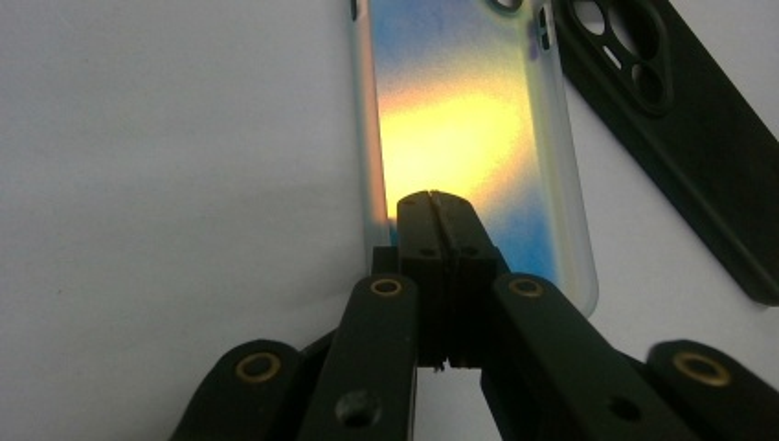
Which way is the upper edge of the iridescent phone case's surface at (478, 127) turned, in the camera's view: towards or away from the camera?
Away from the camera
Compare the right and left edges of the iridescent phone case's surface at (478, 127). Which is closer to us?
The left edge
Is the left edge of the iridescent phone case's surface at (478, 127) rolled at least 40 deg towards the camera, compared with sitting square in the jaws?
No
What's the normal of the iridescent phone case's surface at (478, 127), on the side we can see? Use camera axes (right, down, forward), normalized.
[0.39, -0.19, -0.90]
